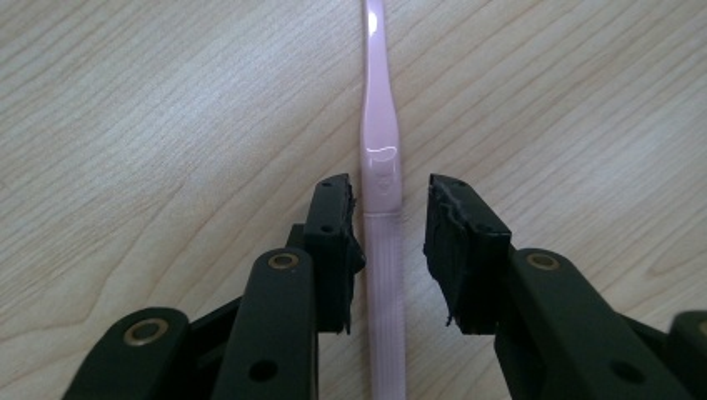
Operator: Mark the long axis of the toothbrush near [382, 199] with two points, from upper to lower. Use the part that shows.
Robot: [374, 0] and [389, 399]
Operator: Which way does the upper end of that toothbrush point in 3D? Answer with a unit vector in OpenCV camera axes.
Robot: [-0.05, -0.98, -0.18]
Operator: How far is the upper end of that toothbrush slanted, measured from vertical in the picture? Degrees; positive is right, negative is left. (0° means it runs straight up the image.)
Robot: -2
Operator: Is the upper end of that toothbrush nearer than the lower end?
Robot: yes
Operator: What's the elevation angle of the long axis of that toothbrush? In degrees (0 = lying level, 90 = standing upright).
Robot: 1 degree
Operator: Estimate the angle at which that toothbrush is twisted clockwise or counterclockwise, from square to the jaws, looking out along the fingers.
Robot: counterclockwise by 3 degrees
